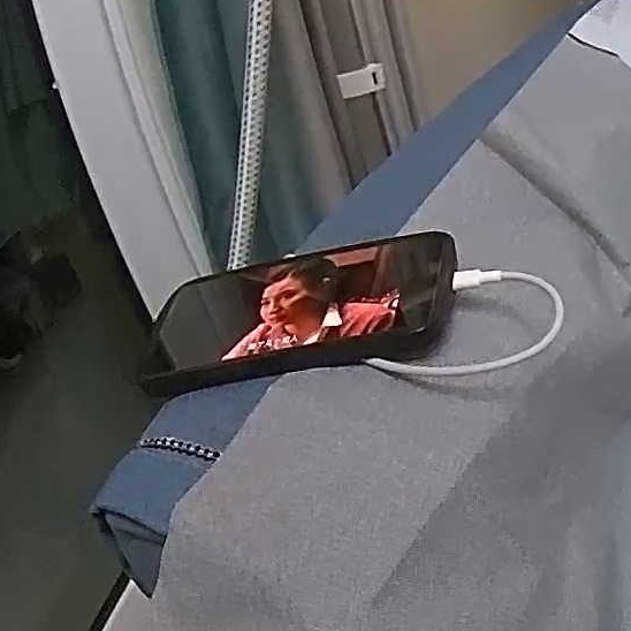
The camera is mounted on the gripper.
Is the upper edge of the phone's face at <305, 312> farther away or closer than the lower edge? Farther away
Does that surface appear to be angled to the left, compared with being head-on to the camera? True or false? True
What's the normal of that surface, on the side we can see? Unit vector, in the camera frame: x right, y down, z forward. (-0.33, -0.77, -0.55)
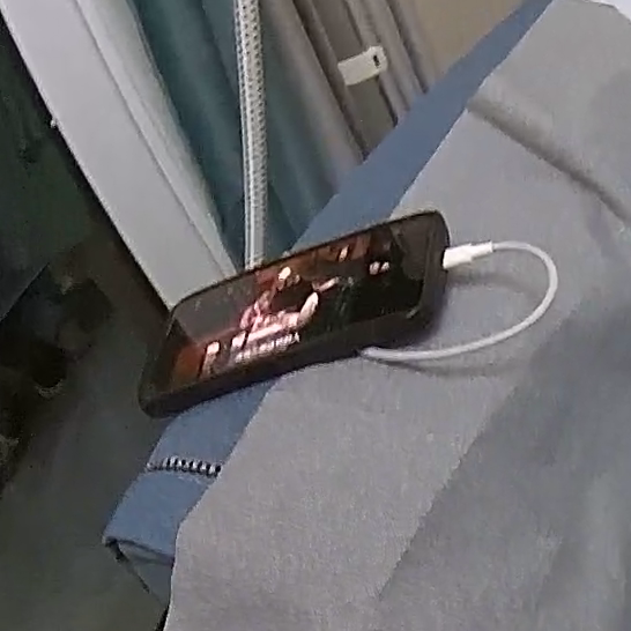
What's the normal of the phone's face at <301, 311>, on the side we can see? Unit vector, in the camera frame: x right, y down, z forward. (-0.45, -0.71, -0.54)
